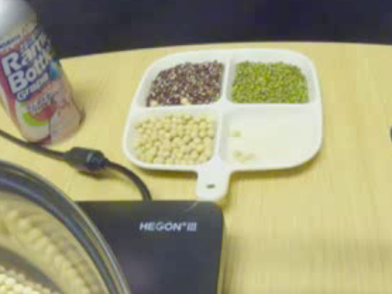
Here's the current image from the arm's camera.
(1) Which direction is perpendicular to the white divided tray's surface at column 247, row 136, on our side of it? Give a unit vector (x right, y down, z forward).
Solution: x=-0.19, y=-0.67, z=-0.71
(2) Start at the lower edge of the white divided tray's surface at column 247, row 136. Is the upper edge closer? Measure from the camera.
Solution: no
